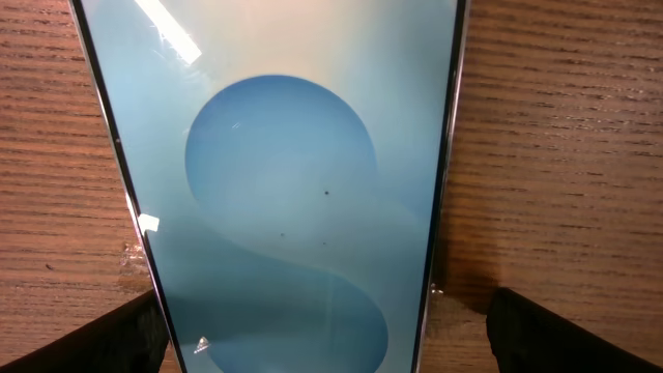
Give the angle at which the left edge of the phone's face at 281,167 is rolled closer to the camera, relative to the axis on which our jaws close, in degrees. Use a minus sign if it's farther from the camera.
1
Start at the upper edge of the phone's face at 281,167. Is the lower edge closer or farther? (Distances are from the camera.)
Farther
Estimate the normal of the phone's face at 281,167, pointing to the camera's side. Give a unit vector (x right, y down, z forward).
(0.01, 0.38, -0.92)
